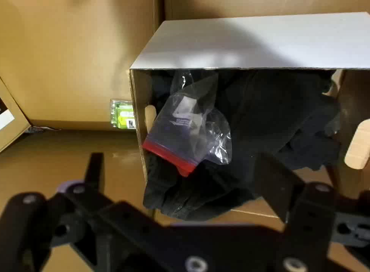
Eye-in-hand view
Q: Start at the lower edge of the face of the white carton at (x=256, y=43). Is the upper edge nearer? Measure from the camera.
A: No
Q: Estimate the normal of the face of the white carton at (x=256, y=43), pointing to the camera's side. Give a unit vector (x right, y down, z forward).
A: [-0.02, -0.80, -0.60]
